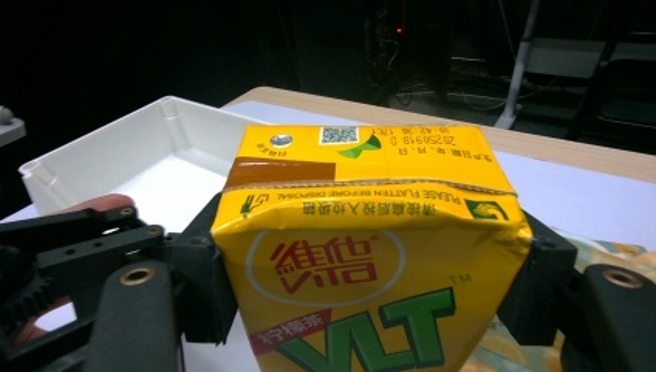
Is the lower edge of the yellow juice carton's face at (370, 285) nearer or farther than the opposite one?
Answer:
farther
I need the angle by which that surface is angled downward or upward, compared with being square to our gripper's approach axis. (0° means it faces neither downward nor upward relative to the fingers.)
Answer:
downward by 16 degrees
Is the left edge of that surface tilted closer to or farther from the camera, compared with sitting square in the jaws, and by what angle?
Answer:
farther from the camera by 2 degrees
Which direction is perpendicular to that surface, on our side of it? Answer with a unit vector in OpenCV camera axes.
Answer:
[-0.03, 0.55, -0.84]
